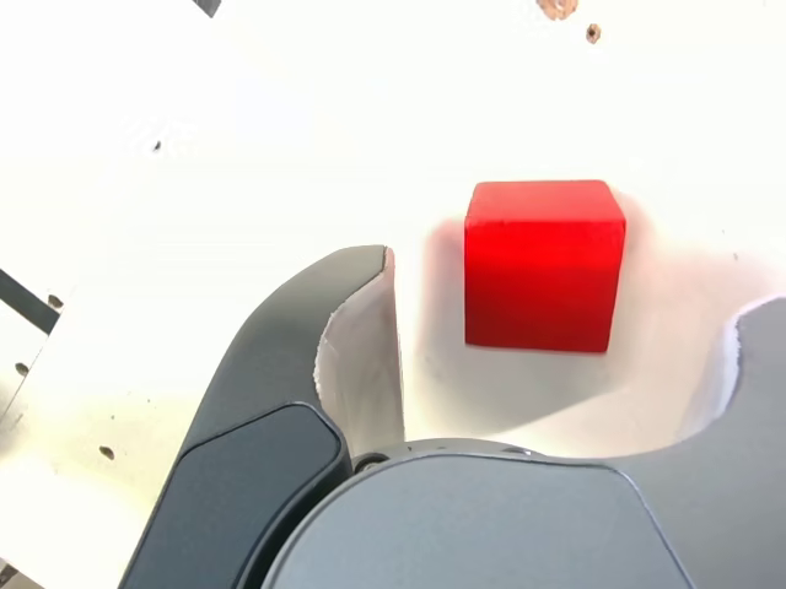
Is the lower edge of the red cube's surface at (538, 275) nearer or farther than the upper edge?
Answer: Farther
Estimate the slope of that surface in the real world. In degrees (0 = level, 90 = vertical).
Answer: 5°
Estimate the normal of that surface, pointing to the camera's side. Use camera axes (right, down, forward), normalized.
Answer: x=-0.22, y=0.38, z=-0.90
